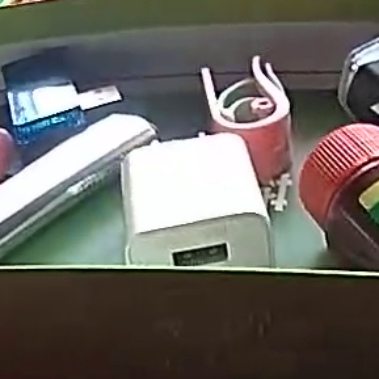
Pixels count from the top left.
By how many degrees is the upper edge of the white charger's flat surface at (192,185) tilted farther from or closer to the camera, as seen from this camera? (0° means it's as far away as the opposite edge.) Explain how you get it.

Normal (right, down, forward): (-0.12, -0.84, -0.53)
Result: Farther by 58°

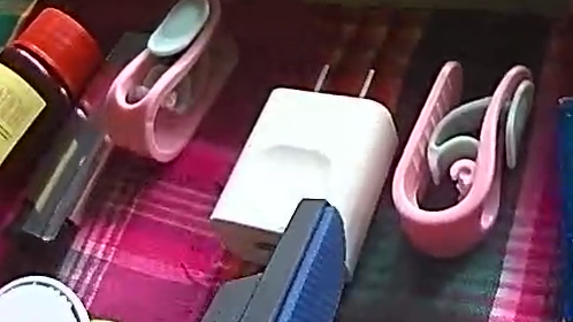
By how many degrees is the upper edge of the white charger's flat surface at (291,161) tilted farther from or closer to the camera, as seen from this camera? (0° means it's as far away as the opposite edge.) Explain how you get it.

Normal (right, down, forward): (-0.27, -0.56, -0.78)
Result: Farther by 36°

